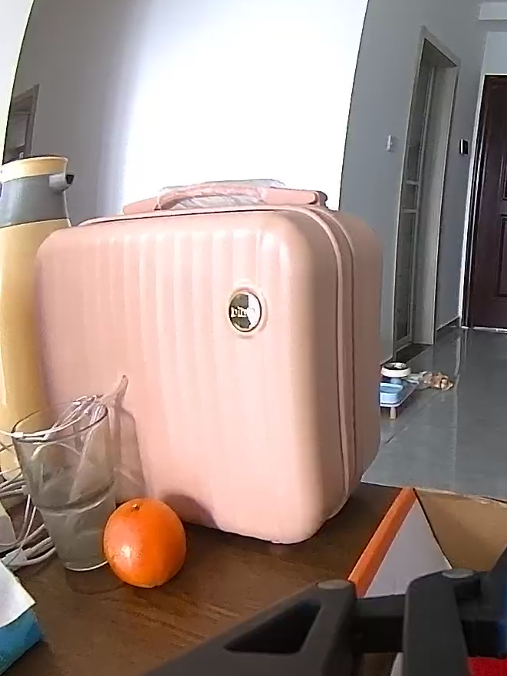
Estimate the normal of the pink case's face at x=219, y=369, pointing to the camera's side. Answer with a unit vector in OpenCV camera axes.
(-0.52, 0.22, -0.83)
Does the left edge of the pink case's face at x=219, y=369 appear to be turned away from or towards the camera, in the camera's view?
away from the camera
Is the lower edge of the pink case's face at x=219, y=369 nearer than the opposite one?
no
